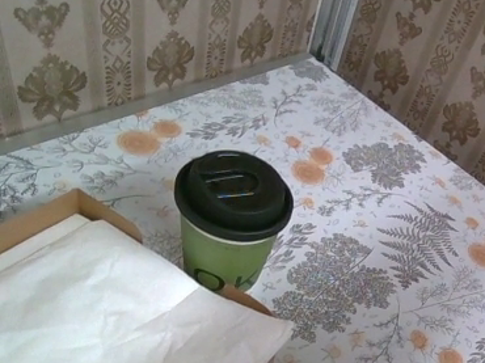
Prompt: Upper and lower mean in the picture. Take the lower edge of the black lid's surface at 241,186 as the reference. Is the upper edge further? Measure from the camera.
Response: Yes.

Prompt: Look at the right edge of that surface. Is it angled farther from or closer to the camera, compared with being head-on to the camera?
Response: Farther.

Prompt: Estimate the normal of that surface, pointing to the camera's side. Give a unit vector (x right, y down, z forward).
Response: x=0.21, y=-0.70, z=-0.68

